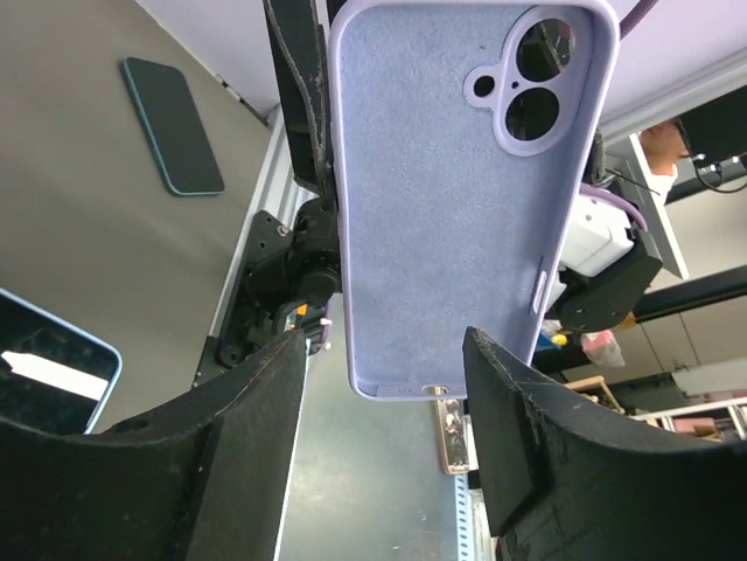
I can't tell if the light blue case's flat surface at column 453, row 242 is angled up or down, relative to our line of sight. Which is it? down
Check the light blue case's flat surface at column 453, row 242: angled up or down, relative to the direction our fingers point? up
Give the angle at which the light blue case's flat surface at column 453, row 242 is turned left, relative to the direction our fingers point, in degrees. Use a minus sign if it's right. 0
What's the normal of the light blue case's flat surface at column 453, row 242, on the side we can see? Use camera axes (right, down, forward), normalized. (-0.02, 0.53, -0.85)
